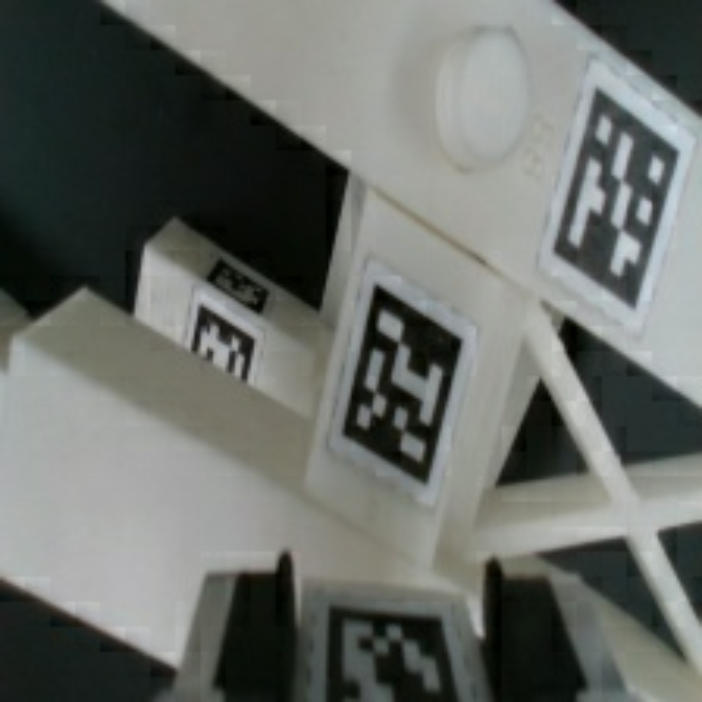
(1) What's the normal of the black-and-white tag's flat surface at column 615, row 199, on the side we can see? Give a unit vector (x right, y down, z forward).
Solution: x=0.07, y=0.26, z=-0.96
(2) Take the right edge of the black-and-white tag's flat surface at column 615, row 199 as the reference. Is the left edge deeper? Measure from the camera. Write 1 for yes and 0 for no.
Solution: 0
